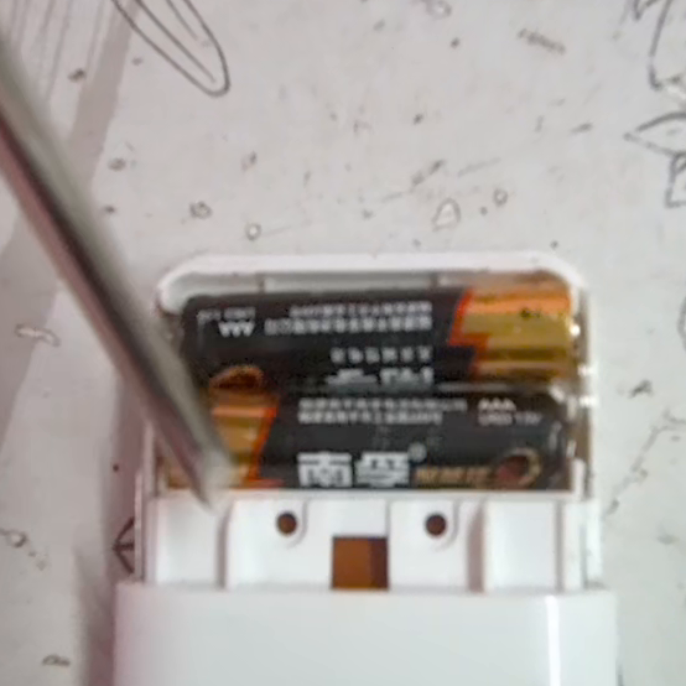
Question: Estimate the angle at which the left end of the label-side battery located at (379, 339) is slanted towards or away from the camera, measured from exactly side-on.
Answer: away from the camera by 5 degrees

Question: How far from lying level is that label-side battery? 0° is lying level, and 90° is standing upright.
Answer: 2 degrees

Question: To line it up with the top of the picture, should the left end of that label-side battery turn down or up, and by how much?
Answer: turn it up by 3 degrees

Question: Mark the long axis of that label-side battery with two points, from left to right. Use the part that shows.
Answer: (179, 349) and (580, 329)

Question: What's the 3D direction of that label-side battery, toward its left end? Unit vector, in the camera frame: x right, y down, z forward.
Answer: [-0.99, 0.05, 0.13]

